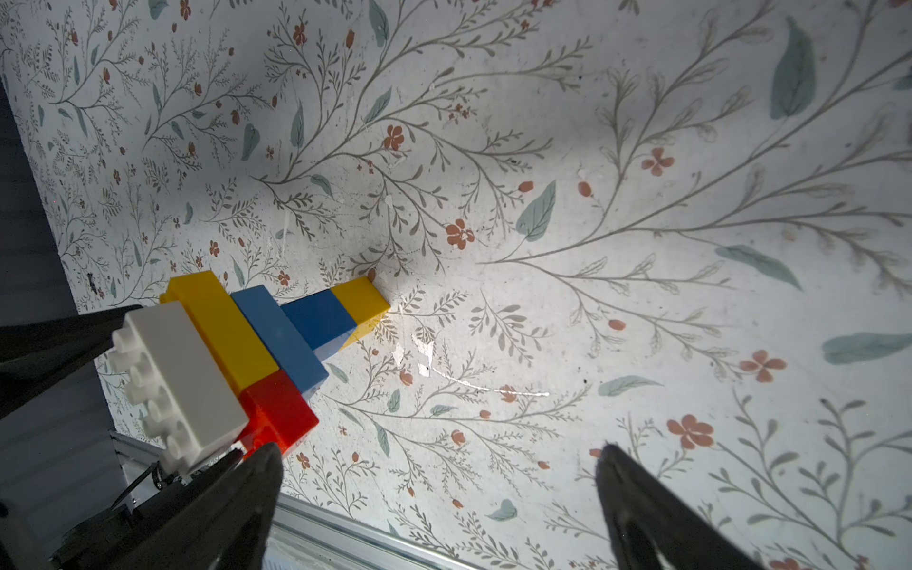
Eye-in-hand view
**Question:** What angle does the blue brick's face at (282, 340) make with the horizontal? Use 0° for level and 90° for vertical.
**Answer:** 90 deg

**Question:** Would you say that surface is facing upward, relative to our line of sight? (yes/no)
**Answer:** Yes

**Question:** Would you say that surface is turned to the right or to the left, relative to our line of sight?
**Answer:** To the right

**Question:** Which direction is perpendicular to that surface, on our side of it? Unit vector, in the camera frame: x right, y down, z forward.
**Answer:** [0.69, -0.55, -0.47]

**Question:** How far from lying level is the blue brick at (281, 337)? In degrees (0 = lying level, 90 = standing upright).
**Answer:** 4 deg

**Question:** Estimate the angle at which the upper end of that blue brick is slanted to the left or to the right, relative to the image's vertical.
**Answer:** 35 deg to the left

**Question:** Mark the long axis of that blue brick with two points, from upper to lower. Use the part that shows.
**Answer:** (245, 286) and (316, 386)

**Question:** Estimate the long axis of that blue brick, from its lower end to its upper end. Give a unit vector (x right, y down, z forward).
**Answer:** [-0.62, -0.78, 0.00]

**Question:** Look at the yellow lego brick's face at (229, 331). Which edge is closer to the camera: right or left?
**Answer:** The left edge

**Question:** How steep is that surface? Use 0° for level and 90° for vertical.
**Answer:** 87 deg

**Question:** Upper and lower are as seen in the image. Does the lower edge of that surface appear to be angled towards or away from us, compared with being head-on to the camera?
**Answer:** Towards us

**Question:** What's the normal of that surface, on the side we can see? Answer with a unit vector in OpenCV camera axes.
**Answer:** [0.66, -0.55, -0.51]

